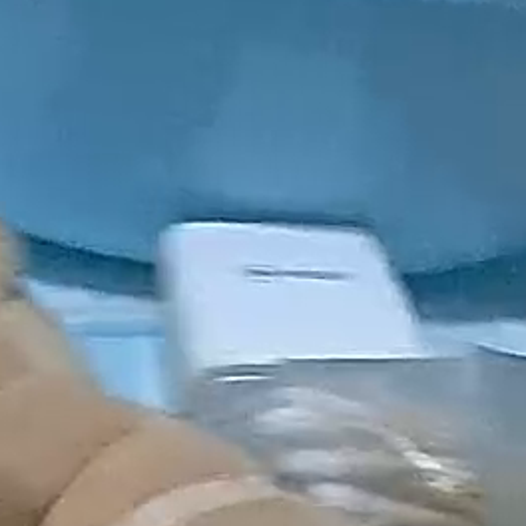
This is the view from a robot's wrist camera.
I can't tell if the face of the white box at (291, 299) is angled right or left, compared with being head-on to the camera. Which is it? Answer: Right.
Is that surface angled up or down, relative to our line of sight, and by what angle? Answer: 57° up.
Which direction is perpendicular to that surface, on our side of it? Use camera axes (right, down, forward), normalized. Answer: x=0.10, y=-0.85, z=-0.51
